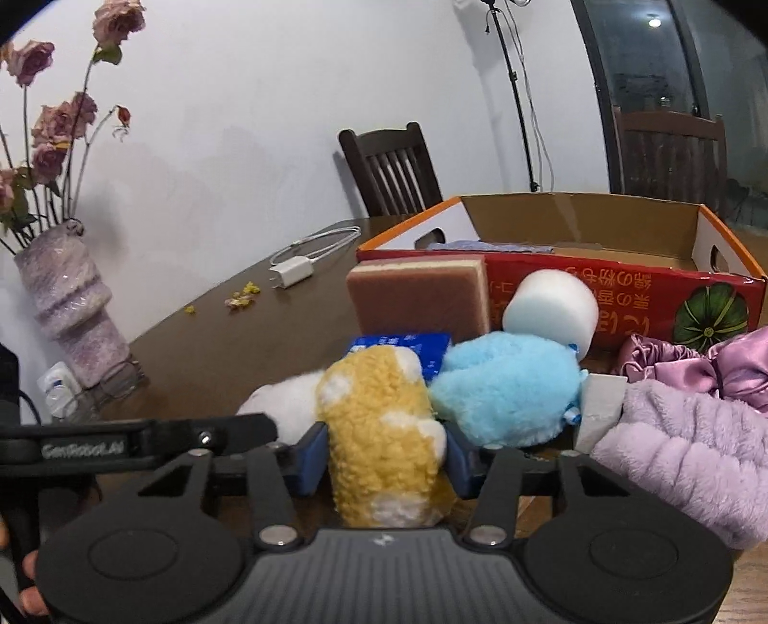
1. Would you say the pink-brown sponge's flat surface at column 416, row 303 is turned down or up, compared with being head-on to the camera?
down
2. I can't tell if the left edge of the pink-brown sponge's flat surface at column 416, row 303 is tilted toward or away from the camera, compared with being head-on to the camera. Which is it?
away
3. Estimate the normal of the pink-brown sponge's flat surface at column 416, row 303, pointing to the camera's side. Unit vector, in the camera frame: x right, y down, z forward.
(-0.45, 0.42, -0.79)
